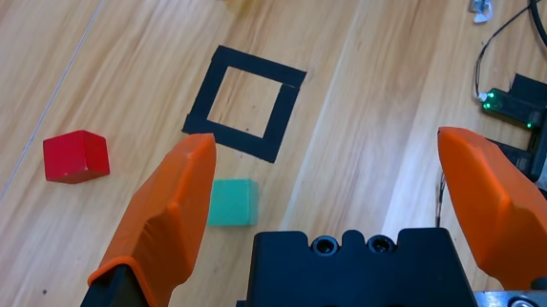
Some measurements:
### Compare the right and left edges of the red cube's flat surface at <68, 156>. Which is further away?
the left edge

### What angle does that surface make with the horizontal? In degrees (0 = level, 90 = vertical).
1 degree

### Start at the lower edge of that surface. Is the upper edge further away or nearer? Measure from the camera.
further away

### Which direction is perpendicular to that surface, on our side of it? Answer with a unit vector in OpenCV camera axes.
x=-0.15, y=-0.15, z=-0.98

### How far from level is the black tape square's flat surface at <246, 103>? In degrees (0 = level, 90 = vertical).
0 degrees

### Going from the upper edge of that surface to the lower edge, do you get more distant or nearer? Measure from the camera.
nearer

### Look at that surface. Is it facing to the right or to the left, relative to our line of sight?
left

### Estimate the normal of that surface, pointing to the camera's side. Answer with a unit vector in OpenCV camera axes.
x=-0.14, y=-0.17, z=-0.98

